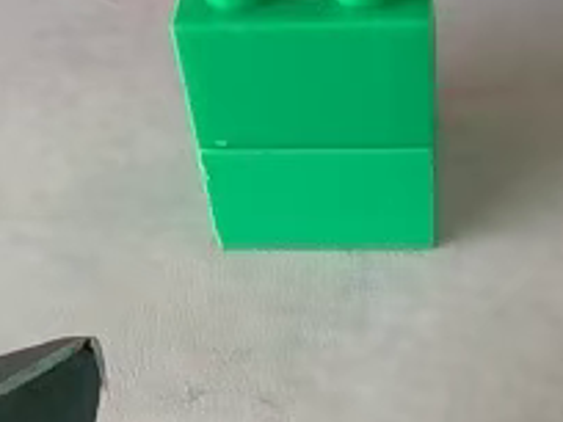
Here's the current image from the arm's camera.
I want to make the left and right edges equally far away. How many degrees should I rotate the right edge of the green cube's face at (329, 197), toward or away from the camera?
Turn it 4° away from the camera
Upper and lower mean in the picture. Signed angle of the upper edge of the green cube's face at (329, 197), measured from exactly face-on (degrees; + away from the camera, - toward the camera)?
-43
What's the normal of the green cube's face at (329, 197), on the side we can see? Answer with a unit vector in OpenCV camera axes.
x=-0.08, y=0.69, z=-0.71
